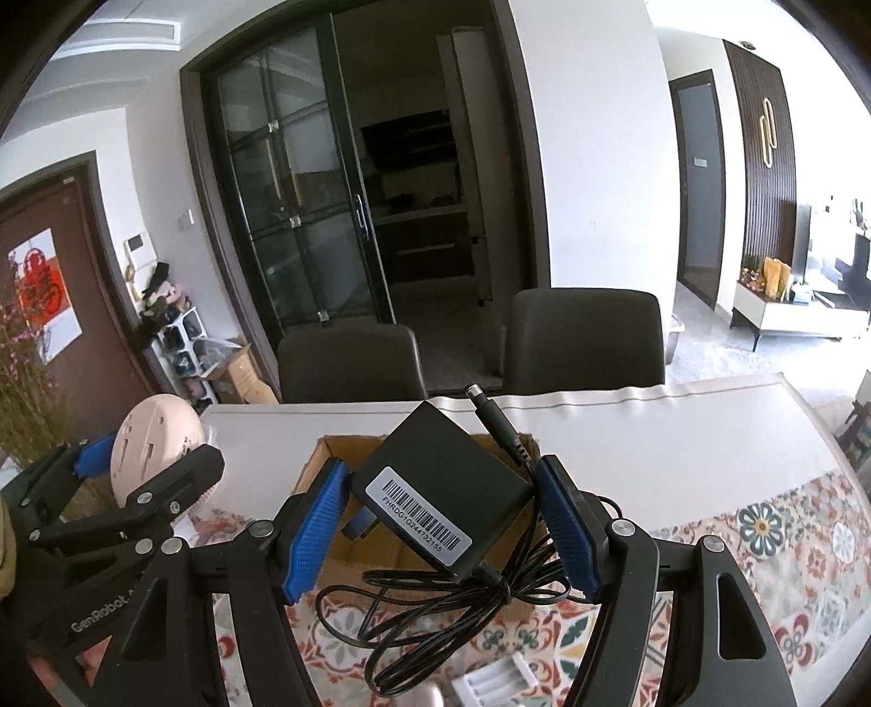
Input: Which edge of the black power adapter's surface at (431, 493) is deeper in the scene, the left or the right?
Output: left
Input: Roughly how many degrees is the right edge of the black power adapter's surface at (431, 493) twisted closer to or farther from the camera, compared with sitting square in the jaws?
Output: 7 deg closer
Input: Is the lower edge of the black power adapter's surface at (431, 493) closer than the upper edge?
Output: yes
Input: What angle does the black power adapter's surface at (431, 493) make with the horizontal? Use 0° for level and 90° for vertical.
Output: 24 deg
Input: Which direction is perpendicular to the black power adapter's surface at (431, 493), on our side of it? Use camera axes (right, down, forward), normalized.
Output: [-0.13, -0.59, -0.80]
